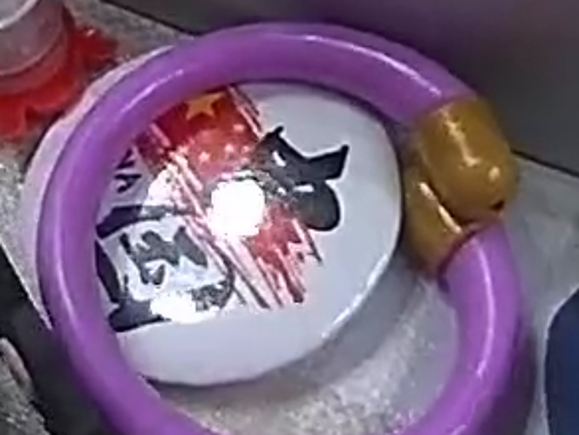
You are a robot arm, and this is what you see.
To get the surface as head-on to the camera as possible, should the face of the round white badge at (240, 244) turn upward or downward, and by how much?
Turn it down by 23 degrees.
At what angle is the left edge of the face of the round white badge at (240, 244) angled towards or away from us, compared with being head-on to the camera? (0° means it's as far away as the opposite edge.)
Away by 4 degrees.
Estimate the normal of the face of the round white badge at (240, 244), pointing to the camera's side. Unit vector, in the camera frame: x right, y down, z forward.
x=-0.03, y=-0.41, z=-0.91
